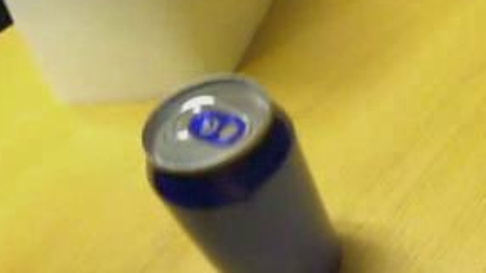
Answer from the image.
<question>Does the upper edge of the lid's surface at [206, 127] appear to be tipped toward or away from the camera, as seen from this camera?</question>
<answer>away from the camera</answer>
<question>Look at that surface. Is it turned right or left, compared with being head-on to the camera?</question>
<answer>left</answer>
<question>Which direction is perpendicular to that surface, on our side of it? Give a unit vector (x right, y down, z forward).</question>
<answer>(-0.22, -0.68, -0.70)</answer>
